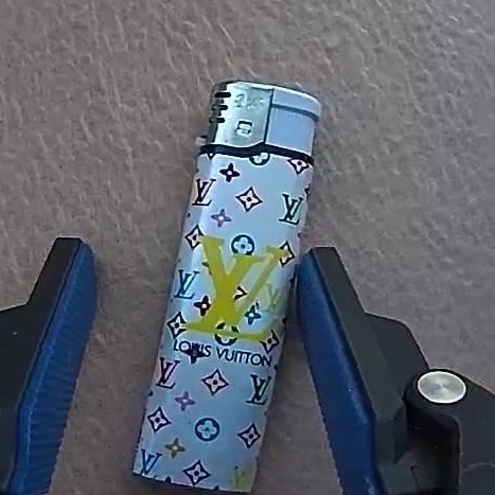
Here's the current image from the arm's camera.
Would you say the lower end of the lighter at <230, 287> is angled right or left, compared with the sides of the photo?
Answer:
Left.
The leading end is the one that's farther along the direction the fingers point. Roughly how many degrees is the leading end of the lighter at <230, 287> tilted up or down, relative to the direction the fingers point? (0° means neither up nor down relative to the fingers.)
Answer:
Up by 55 deg.
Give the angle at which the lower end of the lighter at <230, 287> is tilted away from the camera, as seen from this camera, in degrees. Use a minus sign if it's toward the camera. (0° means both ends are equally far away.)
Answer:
-4
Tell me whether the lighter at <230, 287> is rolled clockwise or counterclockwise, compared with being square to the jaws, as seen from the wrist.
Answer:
Clockwise.
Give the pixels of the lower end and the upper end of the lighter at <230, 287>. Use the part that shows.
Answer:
<187, 487> and <269, 84>
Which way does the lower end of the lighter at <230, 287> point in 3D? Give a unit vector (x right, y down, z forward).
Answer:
(-0.19, 0.97, -0.12)
